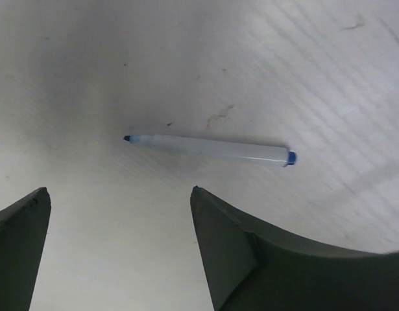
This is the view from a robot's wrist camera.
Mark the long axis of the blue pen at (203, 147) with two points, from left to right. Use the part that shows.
(124, 137) and (296, 158)

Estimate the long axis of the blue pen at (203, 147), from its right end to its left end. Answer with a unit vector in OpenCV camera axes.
x=-0.98, y=-0.13, z=-0.15

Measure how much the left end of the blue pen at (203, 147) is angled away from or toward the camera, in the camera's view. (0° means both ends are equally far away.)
toward by 10°

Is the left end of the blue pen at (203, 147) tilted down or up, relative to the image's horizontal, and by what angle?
up by 7°

